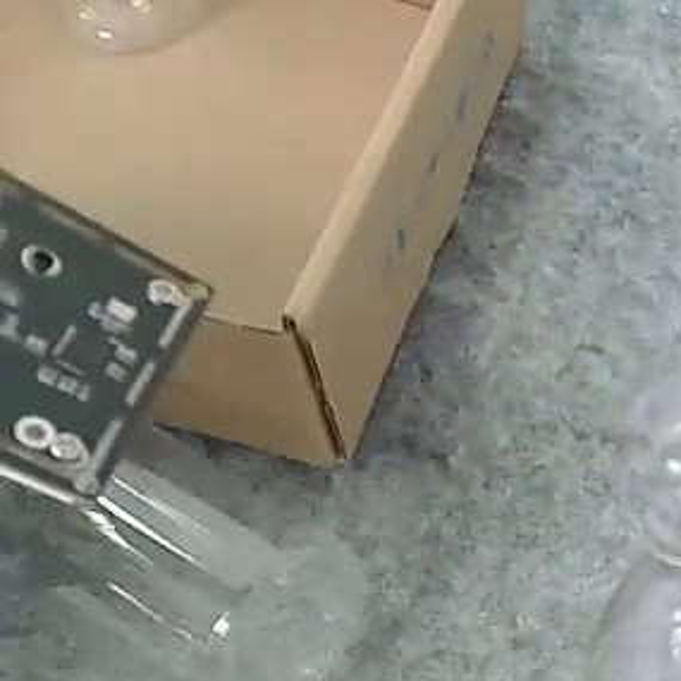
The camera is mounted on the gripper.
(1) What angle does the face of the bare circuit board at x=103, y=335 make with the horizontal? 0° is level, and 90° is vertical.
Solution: 30°
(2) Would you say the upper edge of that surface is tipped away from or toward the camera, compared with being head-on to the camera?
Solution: away
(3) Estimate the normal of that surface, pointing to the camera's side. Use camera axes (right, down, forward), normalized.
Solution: [0.20, -0.25, -0.95]
